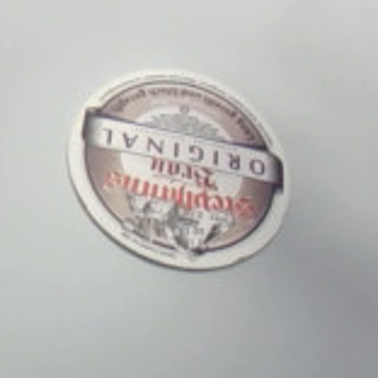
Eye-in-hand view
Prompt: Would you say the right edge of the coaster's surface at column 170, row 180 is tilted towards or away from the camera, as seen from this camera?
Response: Away.

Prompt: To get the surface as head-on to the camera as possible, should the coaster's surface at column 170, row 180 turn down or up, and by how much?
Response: Turn it 31° down.

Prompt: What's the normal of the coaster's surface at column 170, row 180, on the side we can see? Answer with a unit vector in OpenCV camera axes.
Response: x=0.26, y=-0.49, z=-0.83

